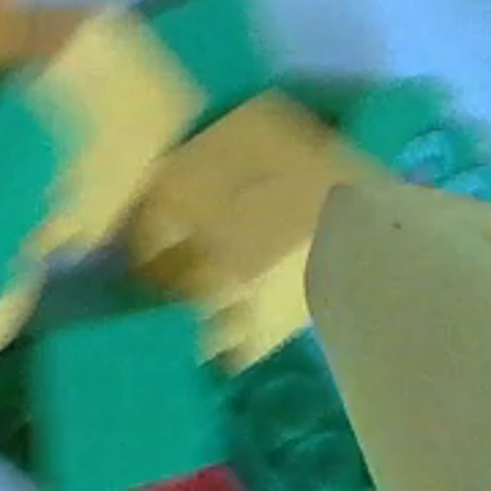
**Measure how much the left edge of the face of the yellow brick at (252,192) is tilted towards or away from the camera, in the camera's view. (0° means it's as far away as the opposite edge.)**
towards by 8°

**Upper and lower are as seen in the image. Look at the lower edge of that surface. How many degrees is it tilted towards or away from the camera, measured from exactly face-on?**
towards by 36°

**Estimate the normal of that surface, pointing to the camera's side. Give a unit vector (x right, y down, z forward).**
(0.11, -0.55, -0.83)

